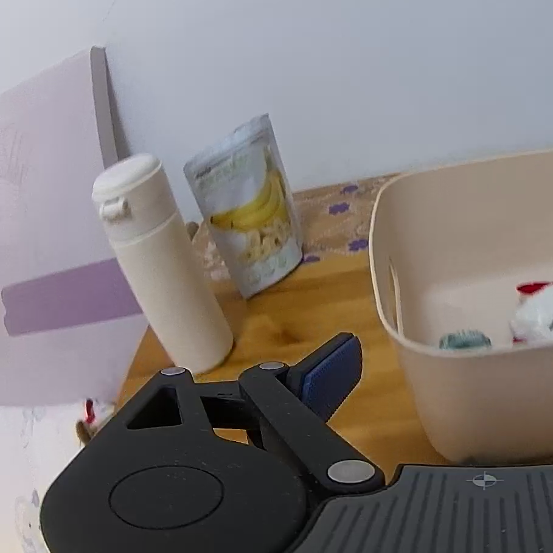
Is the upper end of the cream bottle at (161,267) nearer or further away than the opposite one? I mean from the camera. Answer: Nearer
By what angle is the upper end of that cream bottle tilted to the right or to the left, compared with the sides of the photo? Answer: 25 deg left
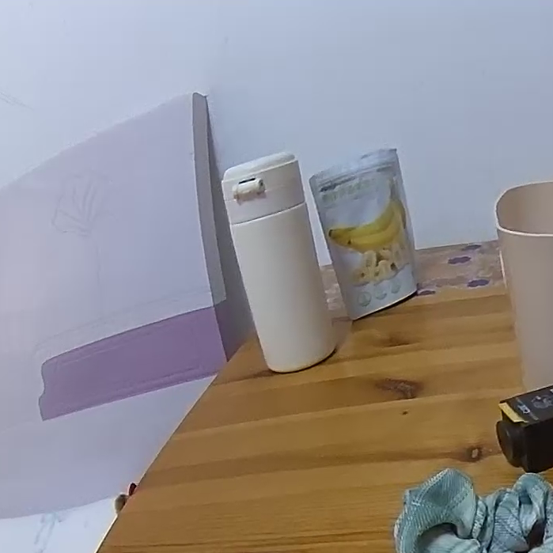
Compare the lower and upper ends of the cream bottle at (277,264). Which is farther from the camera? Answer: Lower
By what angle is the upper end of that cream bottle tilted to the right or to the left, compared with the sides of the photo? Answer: 12 deg left
